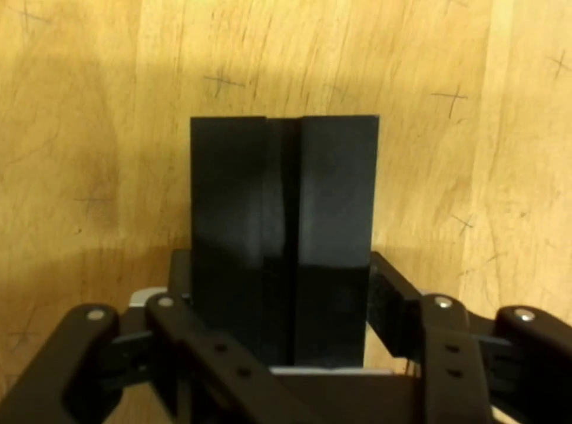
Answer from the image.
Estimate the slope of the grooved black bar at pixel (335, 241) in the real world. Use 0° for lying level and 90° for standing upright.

6°

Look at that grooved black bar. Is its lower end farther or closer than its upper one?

Farther

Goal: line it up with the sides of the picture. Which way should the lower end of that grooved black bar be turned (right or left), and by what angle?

Turn it 4° right

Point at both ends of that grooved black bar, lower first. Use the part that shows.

(326, 369) and (343, 116)

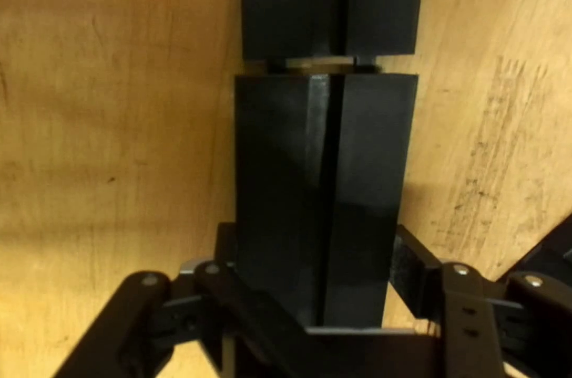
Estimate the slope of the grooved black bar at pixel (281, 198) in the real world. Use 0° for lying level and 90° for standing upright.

0°

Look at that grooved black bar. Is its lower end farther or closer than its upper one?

Farther

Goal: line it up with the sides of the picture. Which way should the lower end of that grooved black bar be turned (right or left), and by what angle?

Turn it 2° left

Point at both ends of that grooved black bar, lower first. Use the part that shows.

(285, 325) and (278, 74)

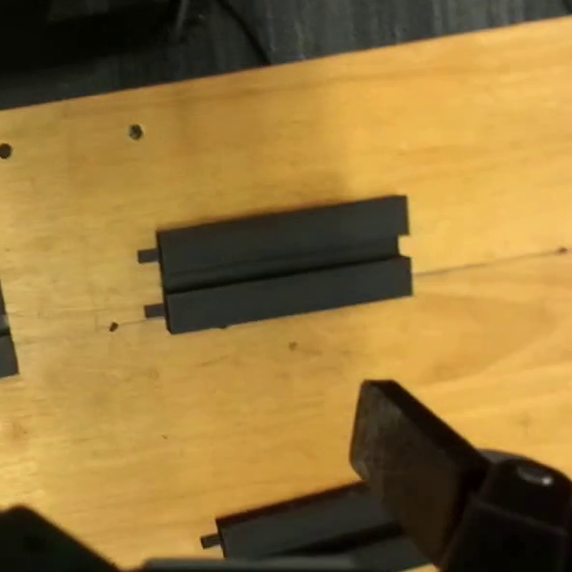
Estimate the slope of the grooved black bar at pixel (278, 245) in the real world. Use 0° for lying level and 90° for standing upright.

2°

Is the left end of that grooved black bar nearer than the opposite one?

Yes

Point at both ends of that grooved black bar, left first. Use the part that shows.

(160, 266) and (410, 221)

